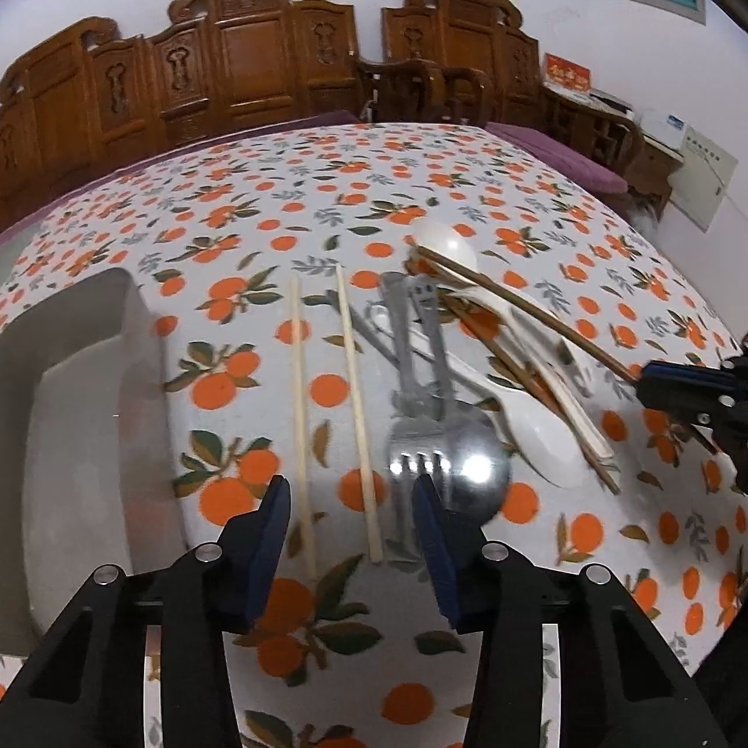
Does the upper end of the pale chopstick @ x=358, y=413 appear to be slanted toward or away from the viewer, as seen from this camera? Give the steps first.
Ends: upper x=338, y=263; lower x=377, y=563
Axis, lower to upper (right, down, forward): (-0.14, -0.80, 0.58)
Result: away from the viewer
